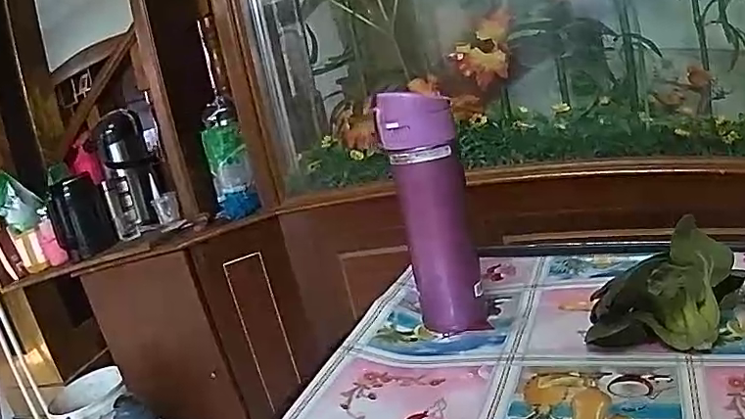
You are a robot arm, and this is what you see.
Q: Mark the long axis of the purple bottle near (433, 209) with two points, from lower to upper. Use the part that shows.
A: (457, 332) and (408, 86)
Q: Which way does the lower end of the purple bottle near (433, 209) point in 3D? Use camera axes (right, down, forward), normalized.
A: (0.22, 0.95, 0.22)
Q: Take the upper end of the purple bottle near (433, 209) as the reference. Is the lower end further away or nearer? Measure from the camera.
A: further away
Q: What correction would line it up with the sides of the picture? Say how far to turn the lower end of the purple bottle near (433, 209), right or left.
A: turn it 11° left
